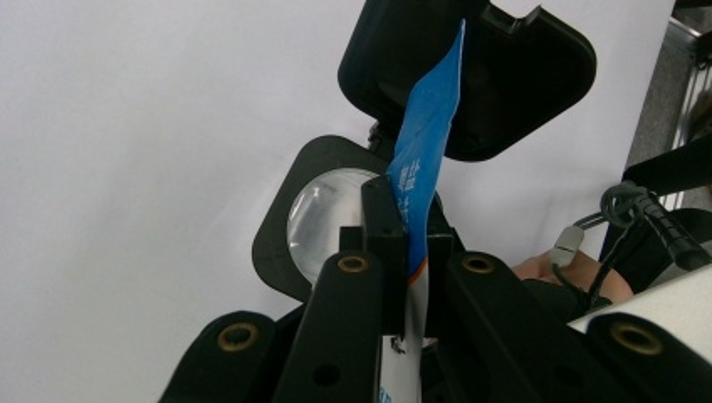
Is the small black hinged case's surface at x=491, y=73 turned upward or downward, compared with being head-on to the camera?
downward
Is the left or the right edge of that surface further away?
the left edge
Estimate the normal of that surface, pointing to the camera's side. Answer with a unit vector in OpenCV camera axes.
[-0.40, 0.83, -0.39]
